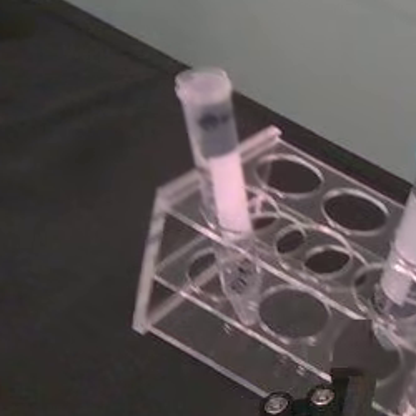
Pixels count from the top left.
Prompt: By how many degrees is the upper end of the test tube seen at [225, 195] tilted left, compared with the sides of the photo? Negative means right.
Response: 11

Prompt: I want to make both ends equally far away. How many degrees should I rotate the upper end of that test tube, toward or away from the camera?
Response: turn it away from the camera by 35 deg

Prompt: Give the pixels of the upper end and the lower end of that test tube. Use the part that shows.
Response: [201, 67] and [250, 324]

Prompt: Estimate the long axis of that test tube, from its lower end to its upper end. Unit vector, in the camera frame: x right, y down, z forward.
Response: (-0.18, -0.81, -0.56)

